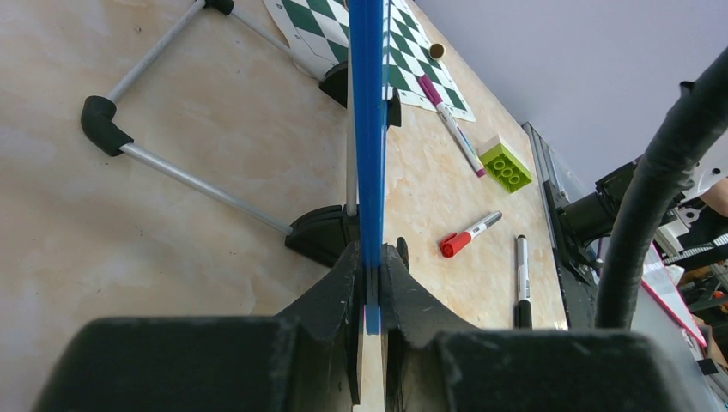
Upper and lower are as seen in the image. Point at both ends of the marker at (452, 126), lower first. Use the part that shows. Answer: (484, 175) and (420, 76)
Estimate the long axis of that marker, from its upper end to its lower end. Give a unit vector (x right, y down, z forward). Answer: x=0.49, y=0.86, z=-0.15
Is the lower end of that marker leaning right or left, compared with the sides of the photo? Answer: right
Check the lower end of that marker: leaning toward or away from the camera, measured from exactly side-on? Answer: toward the camera
